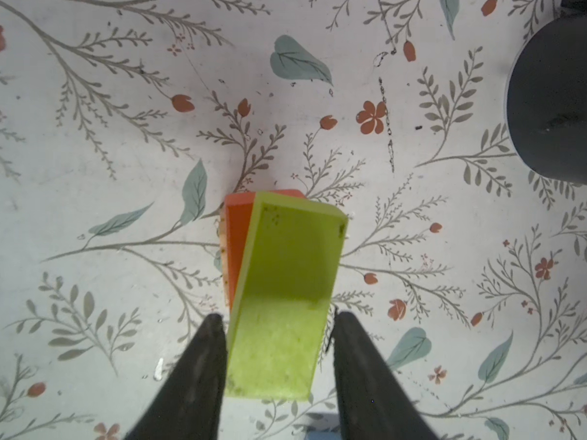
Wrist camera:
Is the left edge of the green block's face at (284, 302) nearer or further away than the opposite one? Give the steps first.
Normal (right, down, forward): [0.22, 0.29, -0.93]
Result: Nearer.

